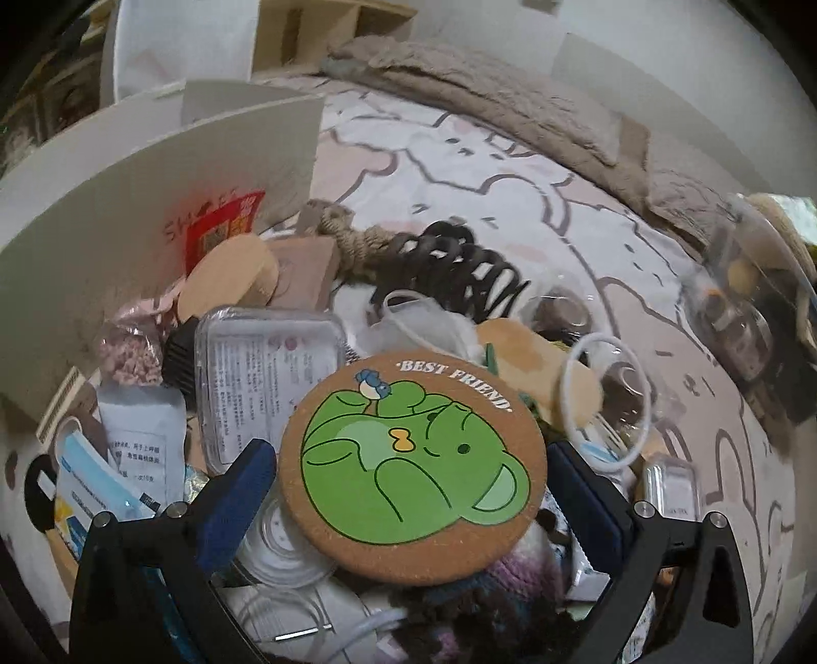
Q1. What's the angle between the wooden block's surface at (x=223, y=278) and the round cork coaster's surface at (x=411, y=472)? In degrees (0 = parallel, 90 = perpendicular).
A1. 16 degrees

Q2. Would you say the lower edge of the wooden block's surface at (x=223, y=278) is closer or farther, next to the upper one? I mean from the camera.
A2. closer

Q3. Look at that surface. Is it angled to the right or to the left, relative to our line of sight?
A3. left

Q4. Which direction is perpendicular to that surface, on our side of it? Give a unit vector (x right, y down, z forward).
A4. x=-0.14, y=-0.51, z=-0.85

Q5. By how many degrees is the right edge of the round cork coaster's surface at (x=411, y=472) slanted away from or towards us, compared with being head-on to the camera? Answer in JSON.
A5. {"direction": "towards", "degrees": 2}

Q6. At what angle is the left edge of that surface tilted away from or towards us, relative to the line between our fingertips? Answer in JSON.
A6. {"direction": "away", "degrees": 2}

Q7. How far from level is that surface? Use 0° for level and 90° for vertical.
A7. 17 degrees

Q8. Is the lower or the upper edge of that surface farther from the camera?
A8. the upper edge

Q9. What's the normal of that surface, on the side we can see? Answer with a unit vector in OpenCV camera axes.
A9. x=-0.04, y=-0.72, z=-0.69

